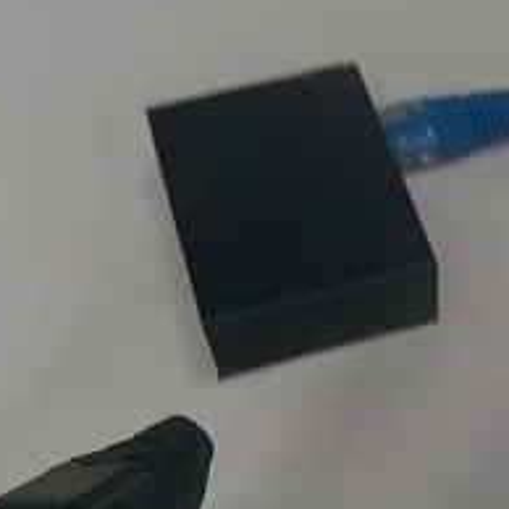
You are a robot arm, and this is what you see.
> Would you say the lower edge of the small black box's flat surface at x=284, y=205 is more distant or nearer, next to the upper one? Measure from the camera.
nearer
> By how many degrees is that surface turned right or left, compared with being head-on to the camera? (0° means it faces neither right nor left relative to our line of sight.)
9 deg left
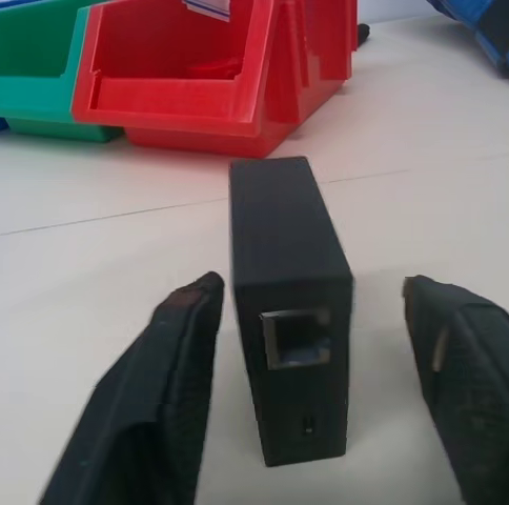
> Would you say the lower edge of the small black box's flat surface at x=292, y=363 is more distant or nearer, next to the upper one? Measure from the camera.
more distant
